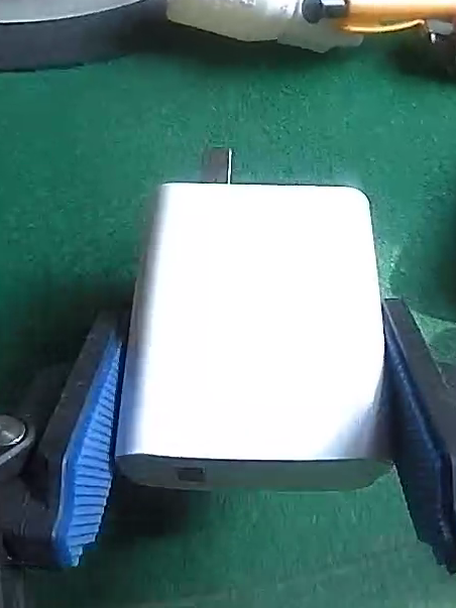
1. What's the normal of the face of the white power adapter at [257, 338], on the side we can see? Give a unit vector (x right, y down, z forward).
(-0.01, -0.48, -0.87)
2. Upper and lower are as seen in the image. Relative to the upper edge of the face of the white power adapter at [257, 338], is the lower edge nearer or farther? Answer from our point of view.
Nearer.
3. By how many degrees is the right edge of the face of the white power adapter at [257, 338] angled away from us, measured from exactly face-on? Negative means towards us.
2
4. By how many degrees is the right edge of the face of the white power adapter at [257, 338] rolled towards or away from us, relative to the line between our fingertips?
0°.
